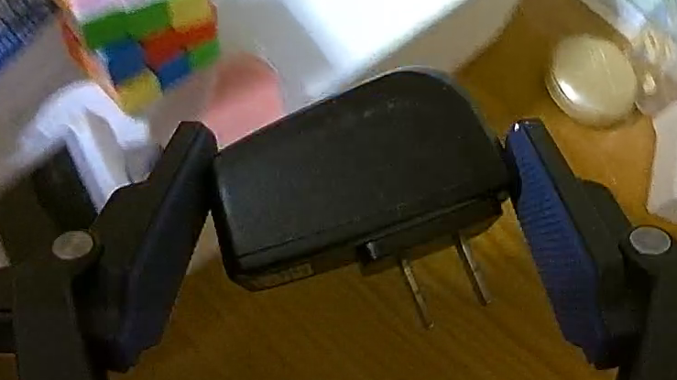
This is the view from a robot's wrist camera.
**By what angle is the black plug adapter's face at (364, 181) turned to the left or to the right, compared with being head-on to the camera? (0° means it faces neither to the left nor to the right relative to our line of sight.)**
0 degrees.

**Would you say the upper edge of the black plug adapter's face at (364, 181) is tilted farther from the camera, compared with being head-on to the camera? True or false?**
True.

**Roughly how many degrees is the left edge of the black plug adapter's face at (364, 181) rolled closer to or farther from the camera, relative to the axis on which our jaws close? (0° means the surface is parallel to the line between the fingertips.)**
0 degrees.

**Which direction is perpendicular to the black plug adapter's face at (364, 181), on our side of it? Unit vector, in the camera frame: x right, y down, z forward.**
x=-0.04, y=-0.26, z=-0.96

